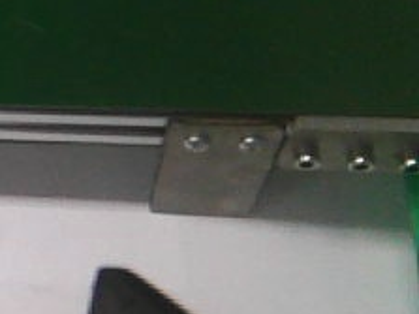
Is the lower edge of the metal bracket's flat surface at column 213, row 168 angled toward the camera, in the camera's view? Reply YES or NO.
NO
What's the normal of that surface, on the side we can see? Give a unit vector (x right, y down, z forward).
(0.06, 0.89, -0.46)
